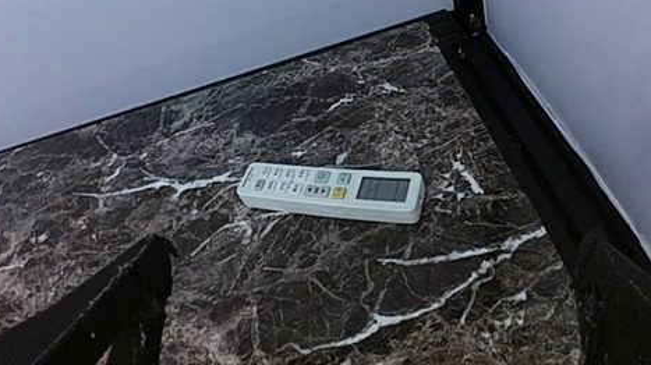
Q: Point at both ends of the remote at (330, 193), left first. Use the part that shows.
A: (238, 183) and (422, 198)
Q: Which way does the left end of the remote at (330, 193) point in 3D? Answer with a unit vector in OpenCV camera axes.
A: (-0.92, -0.07, 0.39)
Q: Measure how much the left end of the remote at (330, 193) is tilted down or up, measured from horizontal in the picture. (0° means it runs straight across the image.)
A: 5 degrees up.
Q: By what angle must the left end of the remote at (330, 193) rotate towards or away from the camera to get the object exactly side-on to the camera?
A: Turn it 23 degrees towards the camera.
